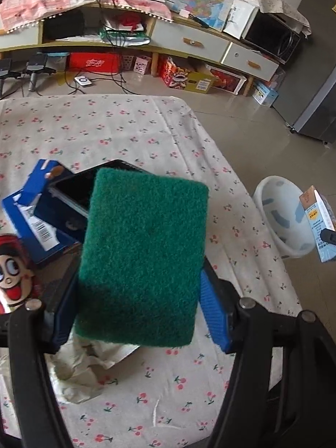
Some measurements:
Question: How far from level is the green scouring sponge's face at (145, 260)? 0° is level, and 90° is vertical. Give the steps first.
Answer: Normal (right, down, forward): (0.22, -0.15, -0.96)
Up: (0.35, -0.44, -0.82)
Result: 20 degrees

